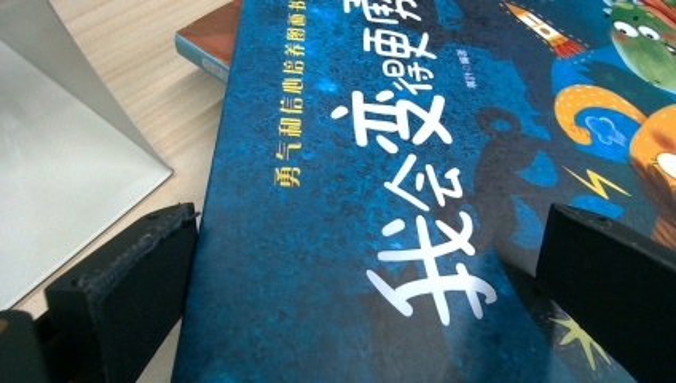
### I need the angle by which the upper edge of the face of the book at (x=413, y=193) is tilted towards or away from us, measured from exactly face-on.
away by 31 deg

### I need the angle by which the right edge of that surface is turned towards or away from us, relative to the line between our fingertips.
away by 7 deg

